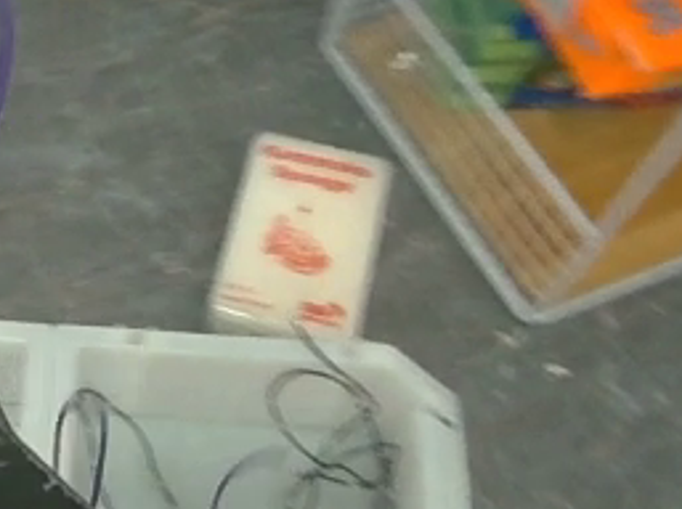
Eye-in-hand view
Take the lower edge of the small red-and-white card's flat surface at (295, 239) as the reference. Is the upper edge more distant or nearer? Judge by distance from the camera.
More distant
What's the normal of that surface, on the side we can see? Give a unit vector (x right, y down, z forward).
x=0.19, y=-0.49, z=-0.85
